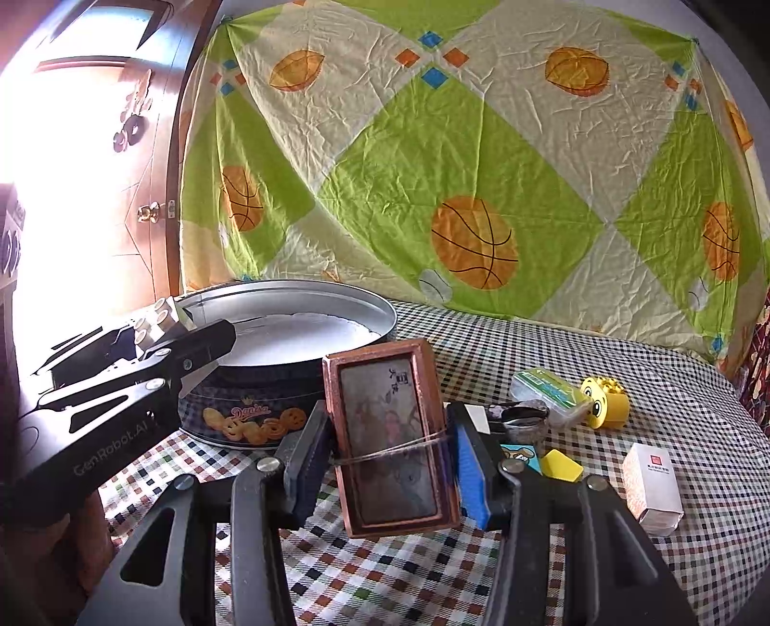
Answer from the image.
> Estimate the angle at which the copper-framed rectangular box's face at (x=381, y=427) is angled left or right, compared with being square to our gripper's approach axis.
left by 9 degrees
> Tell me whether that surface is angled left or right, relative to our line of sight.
left
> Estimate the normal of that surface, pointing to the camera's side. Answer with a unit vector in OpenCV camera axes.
x=-0.14, y=-0.40, z=-0.91
